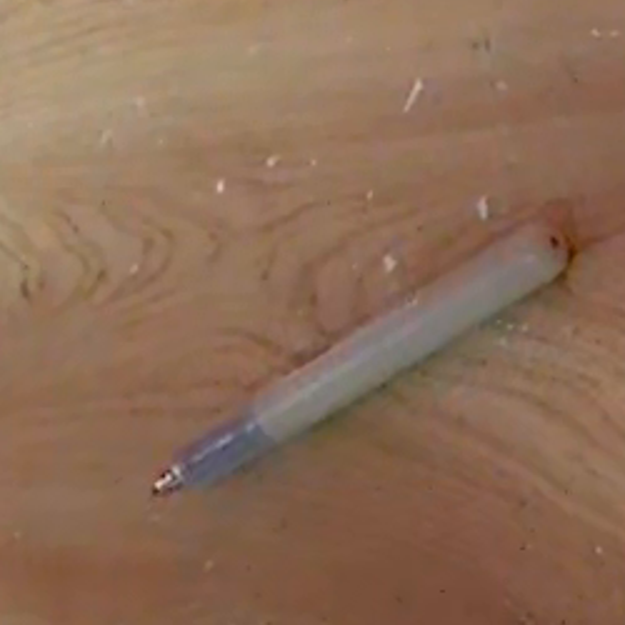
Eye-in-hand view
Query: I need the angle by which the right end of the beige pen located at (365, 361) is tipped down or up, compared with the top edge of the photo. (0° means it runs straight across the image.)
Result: 32 degrees up
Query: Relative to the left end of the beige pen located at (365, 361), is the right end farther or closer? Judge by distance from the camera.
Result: Closer
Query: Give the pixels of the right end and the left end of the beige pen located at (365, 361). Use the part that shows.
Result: (565, 235) and (157, 492)
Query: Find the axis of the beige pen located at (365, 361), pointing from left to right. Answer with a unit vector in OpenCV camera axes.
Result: [0.61, -0.39, -0.69]
